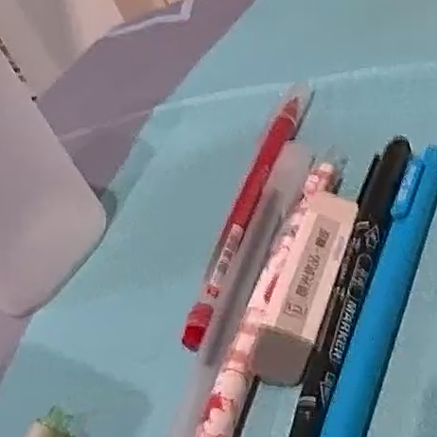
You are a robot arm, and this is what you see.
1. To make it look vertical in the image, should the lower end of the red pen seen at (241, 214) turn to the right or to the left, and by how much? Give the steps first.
Ends: lower (189, 349); upper (302, 83)
Result: turn it to the right by 23 degrees
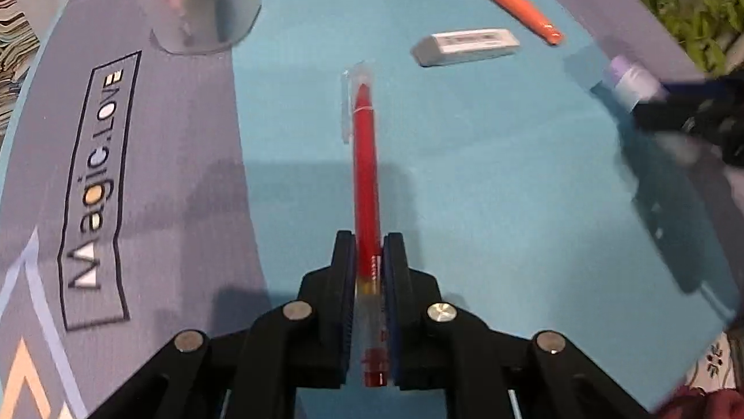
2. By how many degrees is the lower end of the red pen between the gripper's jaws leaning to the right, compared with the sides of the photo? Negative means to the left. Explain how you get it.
Ends: lower (375, 387); upper (361, 69)
Result: 2
